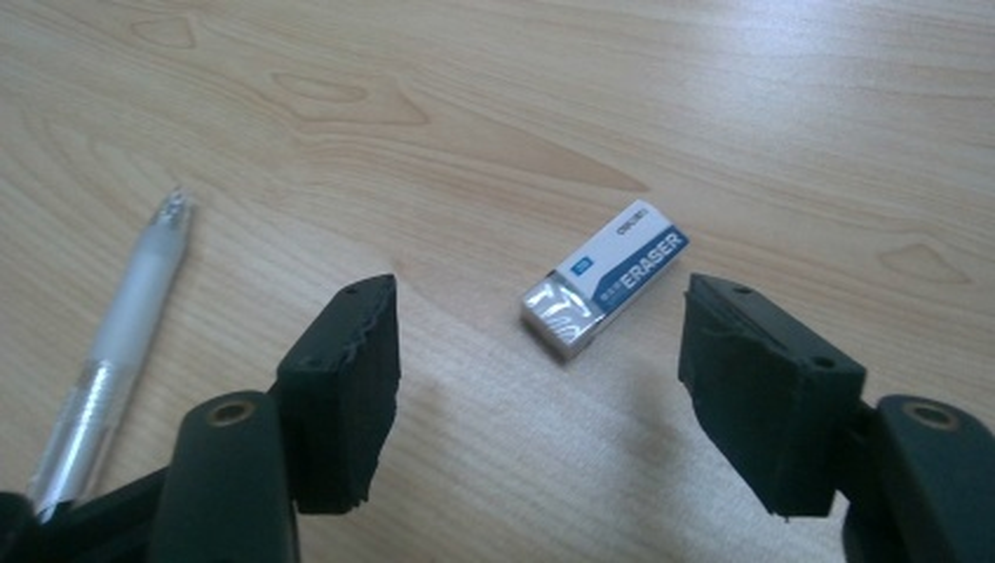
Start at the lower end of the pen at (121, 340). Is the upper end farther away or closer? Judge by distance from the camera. farther away
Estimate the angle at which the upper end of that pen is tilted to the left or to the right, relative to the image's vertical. to the right by 22°
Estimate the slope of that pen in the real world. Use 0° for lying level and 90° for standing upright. 1°
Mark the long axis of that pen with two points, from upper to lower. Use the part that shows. (181, 190) and (48, 517)
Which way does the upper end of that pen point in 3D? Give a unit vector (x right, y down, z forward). (0.06, -0.90, 0.43)
